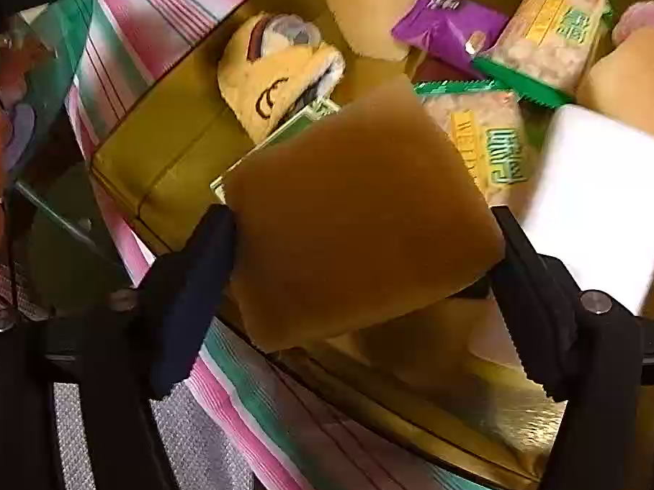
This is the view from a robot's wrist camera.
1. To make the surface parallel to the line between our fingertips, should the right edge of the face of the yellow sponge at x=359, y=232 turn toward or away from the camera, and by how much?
Turn it away from the camera by 14 deg
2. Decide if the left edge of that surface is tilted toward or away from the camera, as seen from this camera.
Away
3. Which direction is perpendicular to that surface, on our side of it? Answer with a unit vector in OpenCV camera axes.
(-0.29, -0.08, -0.95)
